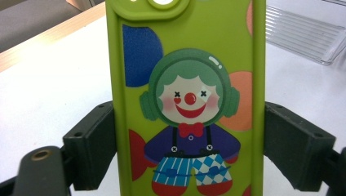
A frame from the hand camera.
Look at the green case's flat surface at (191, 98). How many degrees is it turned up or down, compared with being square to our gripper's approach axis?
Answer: up by 11 degrees
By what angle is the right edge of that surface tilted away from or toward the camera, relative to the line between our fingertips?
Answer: away by 1 degree
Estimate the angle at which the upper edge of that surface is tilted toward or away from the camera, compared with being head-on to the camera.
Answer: toward by 7 degrees
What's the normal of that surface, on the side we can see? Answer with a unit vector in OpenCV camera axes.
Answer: x=0.02, y=0.13, z=-0.99
